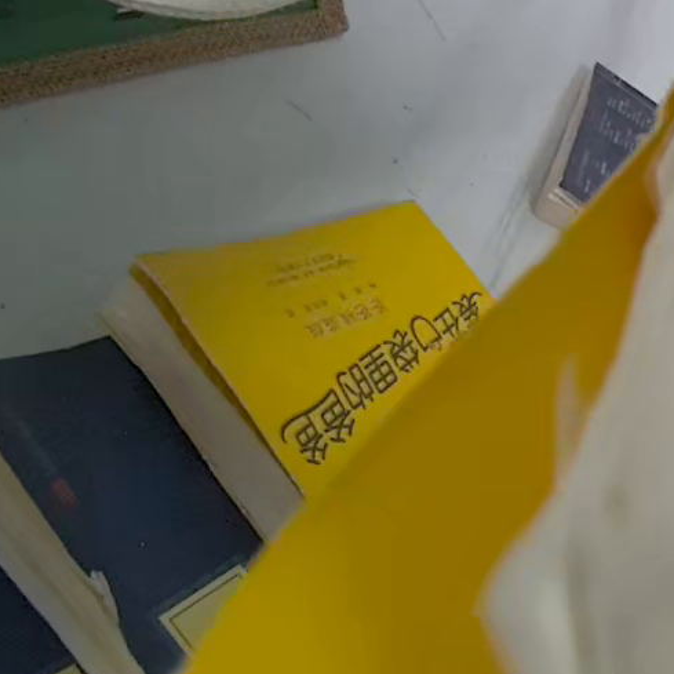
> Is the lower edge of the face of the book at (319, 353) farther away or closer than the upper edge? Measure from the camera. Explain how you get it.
Normal (right, down, forward): x=0.56, y=-0.52, z=-0.65
Result: Closer.
